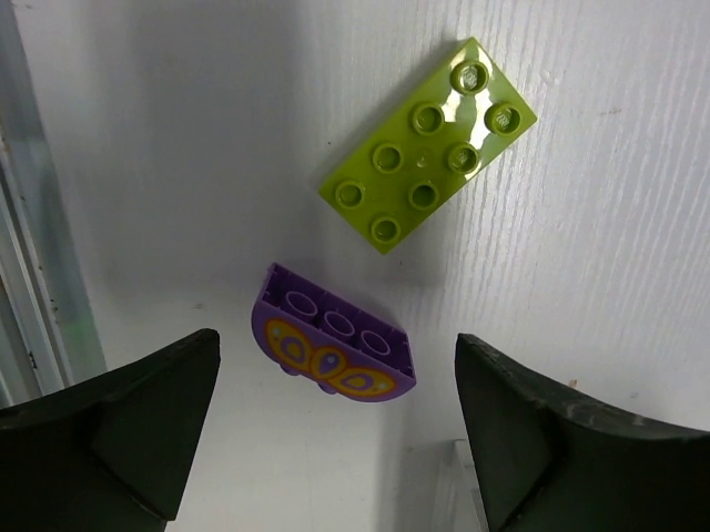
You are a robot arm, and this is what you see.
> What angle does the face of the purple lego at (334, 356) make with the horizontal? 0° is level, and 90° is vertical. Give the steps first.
Normal (right, down, forward): (0.01, 0.36, -0.93)
Up: (-0.01, 0.46, -0.89)
Result: 6°
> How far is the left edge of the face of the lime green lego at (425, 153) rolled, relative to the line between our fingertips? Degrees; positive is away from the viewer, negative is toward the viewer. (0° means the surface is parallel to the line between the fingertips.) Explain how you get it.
Normal (right, down, forward): (-0.10, 0.42, -0.90)
Line between the fingertips: (1.00, 0.00, 0.01)
Result: 6
